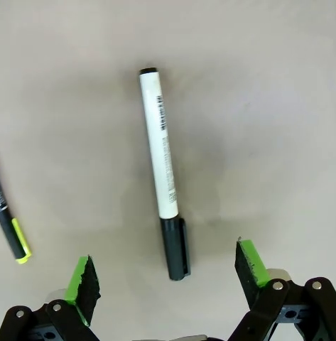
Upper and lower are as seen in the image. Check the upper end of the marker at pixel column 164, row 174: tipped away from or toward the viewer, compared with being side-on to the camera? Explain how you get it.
Ends: upper column 147, row 68; lower column 179, row 280
Axis, lower to upper (right, down, forward): x=-0.14, y=-0.96, z=-0.26
Result: toward the viewer
